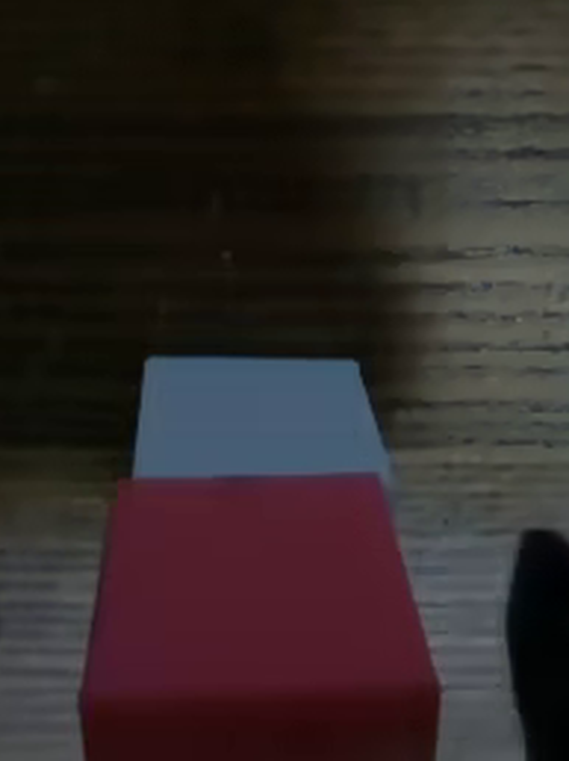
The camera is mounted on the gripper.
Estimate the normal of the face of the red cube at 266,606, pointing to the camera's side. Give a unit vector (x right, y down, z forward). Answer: x=0.02, y=-0.85, z=-0.52
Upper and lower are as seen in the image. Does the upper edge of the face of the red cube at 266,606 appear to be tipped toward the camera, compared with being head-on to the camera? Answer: no
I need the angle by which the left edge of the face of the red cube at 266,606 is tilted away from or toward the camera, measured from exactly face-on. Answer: toward the camera by 1°
